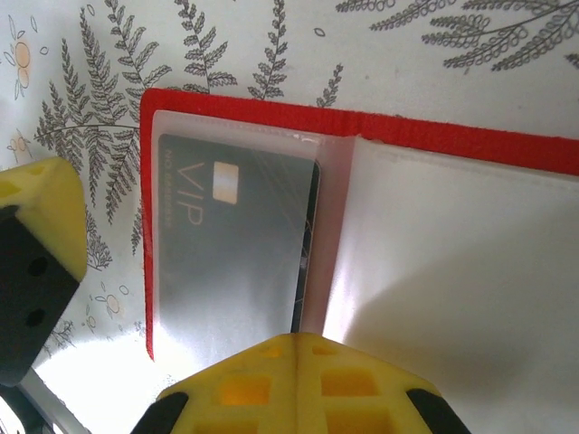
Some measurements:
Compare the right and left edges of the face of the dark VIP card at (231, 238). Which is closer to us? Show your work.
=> Normal (right, down, forward): (-0.53, 0.20, -0.82)
Result: Right.
